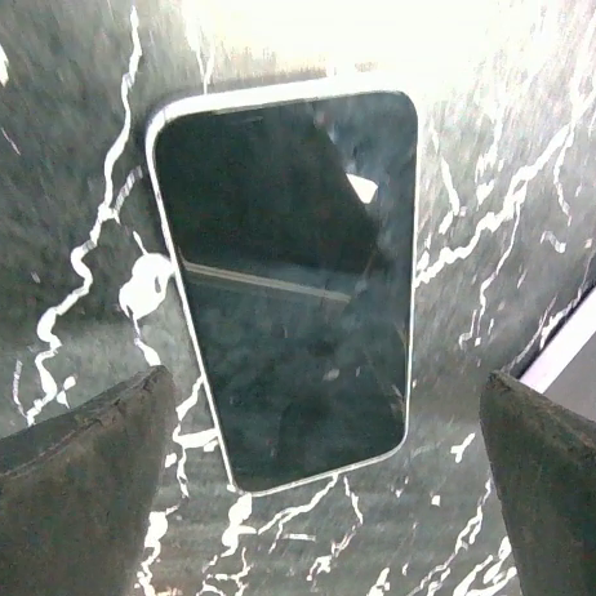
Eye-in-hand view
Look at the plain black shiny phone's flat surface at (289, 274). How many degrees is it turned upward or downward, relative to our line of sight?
down by 30°
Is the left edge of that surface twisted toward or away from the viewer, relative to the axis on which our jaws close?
toward
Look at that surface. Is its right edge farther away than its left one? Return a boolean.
true
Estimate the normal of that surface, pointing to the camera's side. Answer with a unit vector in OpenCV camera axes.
[0.28, 0.51, -0.81]
